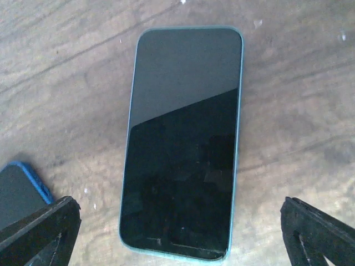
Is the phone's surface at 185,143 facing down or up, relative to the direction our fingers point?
up
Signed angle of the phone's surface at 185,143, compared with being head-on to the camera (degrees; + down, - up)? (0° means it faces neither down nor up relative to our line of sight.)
-2
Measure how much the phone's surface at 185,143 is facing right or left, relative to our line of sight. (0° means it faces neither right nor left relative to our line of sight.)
left by 9 degrees
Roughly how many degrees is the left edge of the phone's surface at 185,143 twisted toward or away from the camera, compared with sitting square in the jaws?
away by 11 degrees
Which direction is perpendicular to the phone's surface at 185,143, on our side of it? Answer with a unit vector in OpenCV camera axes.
(-0.19, -0.08, -0.98)
